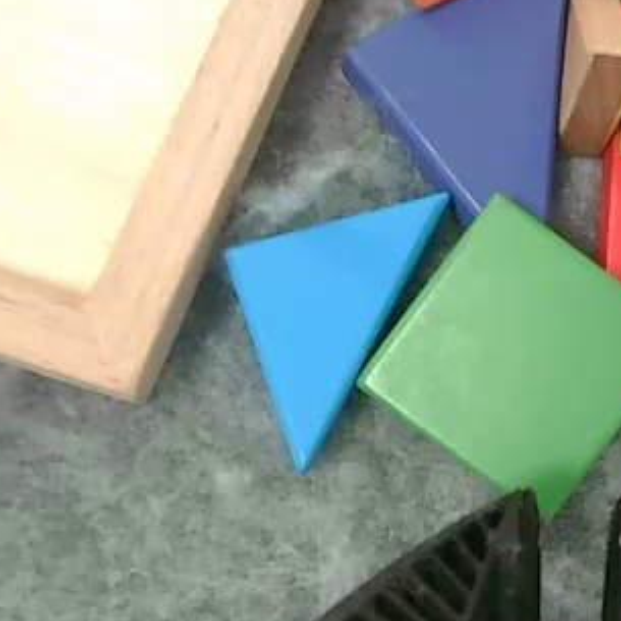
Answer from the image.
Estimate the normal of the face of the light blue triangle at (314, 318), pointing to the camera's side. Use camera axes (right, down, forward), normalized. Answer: [-0.06, -0.19, -0.98]
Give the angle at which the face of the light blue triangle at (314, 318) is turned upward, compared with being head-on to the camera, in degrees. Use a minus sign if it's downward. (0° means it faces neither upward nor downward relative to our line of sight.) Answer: 10
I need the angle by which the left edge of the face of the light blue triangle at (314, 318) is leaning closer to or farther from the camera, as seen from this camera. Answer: farther by 4 degrees
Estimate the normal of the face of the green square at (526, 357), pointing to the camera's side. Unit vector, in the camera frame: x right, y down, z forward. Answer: [-0.13, -0.16, -0.98]
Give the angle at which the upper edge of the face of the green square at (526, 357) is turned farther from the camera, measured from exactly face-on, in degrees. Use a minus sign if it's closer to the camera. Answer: 7
